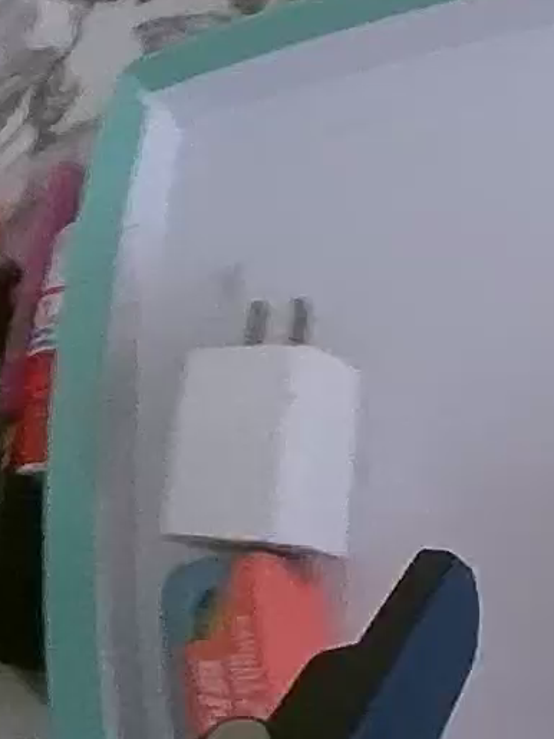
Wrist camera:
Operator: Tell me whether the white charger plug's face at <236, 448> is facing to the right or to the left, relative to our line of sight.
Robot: left
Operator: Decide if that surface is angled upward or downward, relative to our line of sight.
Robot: up
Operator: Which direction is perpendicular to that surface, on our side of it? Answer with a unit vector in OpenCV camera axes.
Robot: [-0.48, -0.32, -0.81]
